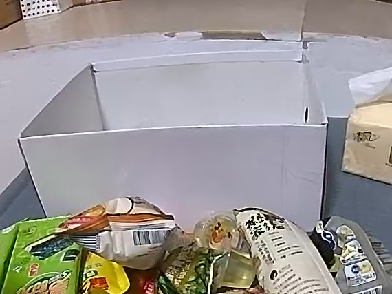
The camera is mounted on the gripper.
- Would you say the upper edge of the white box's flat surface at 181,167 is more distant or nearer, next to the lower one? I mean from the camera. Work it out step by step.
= Normal (right, down, forward): [-0.14, 0.51, -0.85]
Result: Nearer
